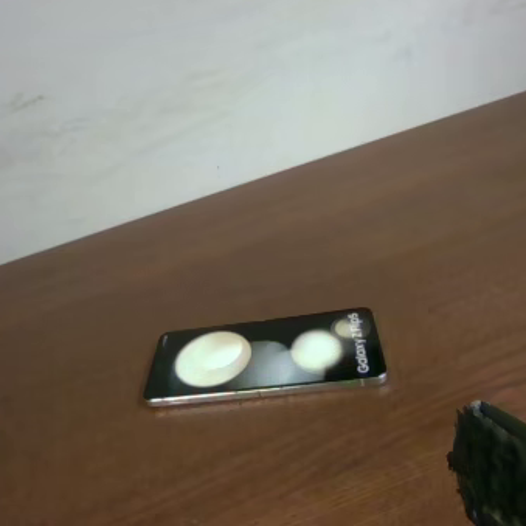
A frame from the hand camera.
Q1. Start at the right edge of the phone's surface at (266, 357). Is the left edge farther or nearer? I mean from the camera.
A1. Farther.

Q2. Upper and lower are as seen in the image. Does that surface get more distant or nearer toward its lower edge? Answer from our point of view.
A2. Nearer.

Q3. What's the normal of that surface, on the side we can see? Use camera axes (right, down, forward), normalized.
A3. (-0.20, -0.82, -0.54)

